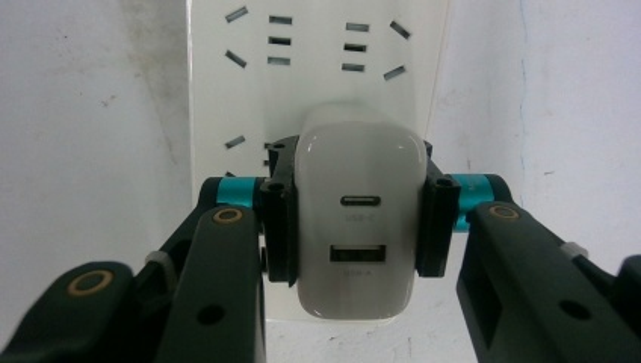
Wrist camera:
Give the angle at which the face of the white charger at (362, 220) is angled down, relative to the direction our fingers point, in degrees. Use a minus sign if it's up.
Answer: -2
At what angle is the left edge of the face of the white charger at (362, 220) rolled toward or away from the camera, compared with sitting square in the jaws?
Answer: 0°
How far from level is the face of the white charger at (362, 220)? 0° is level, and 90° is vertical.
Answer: 1°
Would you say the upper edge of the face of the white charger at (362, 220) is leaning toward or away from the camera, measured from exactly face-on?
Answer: Toward
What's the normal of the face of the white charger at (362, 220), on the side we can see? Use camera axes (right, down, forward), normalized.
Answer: (0.01, 0.28, -0.96)
